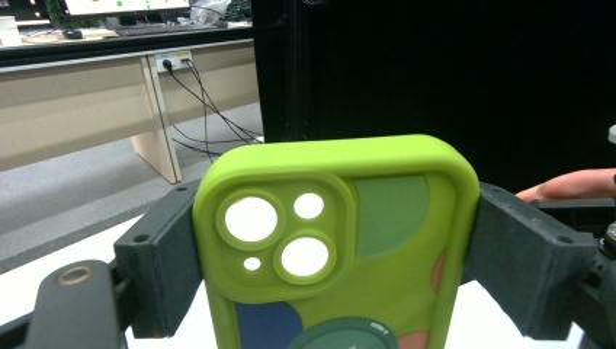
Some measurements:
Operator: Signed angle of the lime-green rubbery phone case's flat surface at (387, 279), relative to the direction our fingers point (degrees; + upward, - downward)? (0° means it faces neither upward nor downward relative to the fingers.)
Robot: -2
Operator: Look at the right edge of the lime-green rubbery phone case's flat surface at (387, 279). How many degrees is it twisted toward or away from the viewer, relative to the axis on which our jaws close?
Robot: 6 degrees away from the viewer
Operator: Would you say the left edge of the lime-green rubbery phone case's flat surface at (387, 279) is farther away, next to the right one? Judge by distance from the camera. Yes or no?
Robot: no
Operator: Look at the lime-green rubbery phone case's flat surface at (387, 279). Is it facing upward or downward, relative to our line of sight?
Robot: downward
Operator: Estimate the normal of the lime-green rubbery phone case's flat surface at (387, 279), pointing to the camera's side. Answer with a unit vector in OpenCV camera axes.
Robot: x=0.11, y=0.33, z=-0.94
